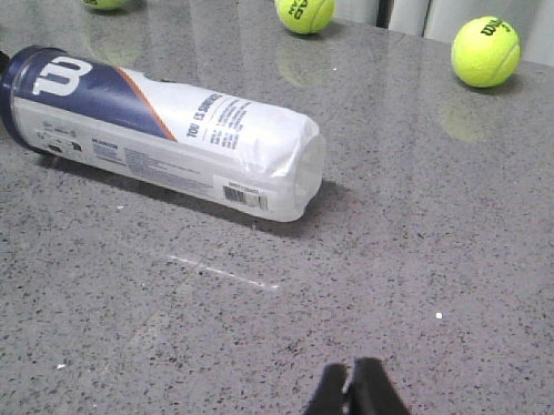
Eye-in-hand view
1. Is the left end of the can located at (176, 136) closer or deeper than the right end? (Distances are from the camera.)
deeper
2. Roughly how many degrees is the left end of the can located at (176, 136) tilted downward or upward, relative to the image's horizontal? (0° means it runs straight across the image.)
17 deg up
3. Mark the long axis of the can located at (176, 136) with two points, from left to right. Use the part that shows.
(0, 81) and (321, 182)
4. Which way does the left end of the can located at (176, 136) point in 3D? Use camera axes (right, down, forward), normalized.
[-0.90, -0.29, 0.31]
